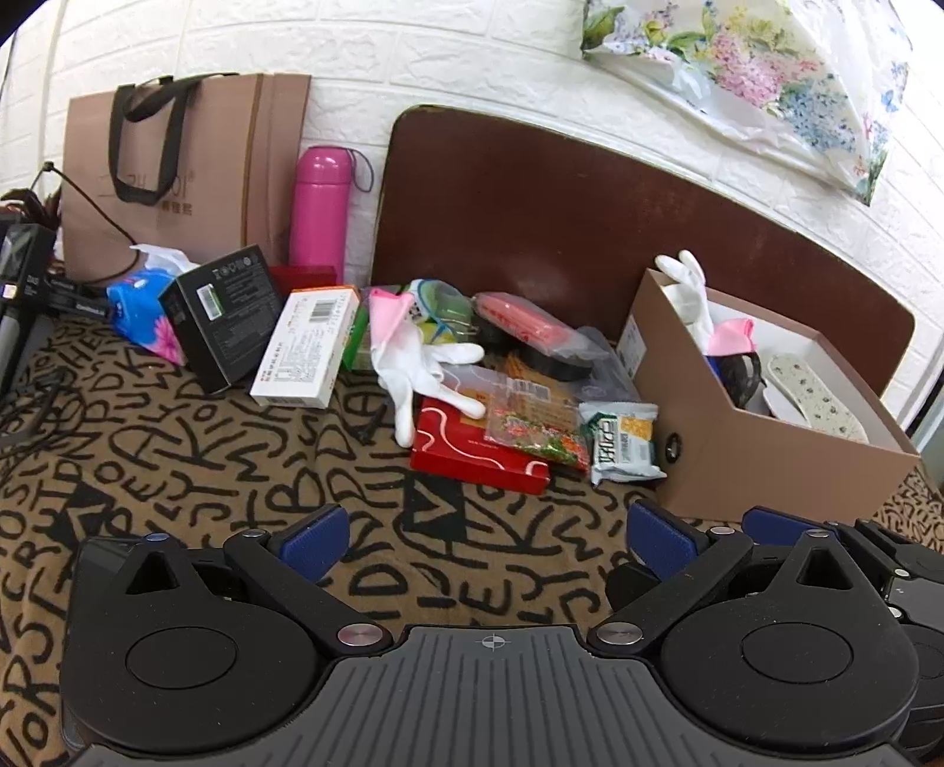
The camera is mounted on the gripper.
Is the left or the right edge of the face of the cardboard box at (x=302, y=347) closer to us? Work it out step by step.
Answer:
Normal (right, down, forward): (-0.11, -0.52, -0.85)
Result: right
